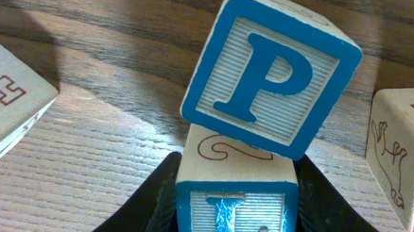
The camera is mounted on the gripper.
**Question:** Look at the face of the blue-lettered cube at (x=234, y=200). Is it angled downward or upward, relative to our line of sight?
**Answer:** Down

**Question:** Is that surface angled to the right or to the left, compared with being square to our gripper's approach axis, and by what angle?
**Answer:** 1° right

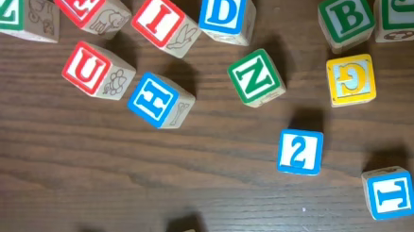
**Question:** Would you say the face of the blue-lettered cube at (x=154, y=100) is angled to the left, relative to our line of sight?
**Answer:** Yes

